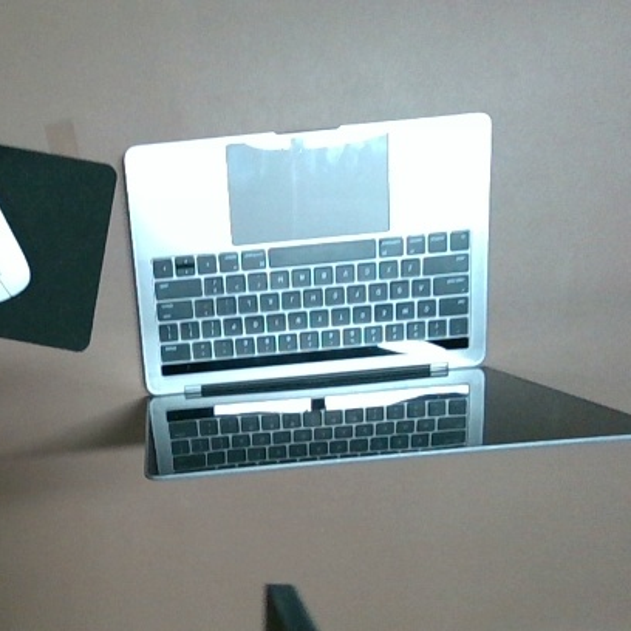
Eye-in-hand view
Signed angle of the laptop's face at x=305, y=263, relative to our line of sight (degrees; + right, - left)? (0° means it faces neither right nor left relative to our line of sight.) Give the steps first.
Normal (right, down, forward): x=0.27, y=0.11, z=-0.96
Result: 15
